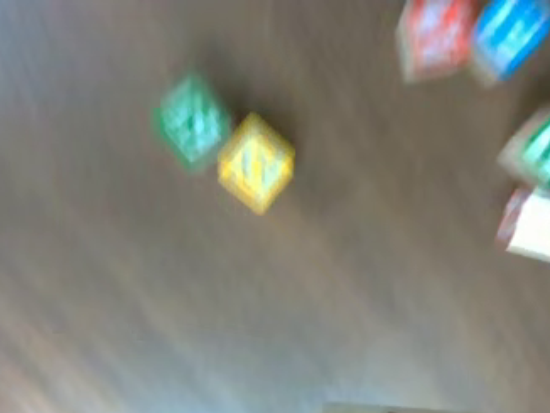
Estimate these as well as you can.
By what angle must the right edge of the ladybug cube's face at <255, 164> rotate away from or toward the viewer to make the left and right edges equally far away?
Turn it away from the viewer by 6°
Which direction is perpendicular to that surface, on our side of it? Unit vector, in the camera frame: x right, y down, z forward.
x=-0.07, y=0.11, z=-0.99
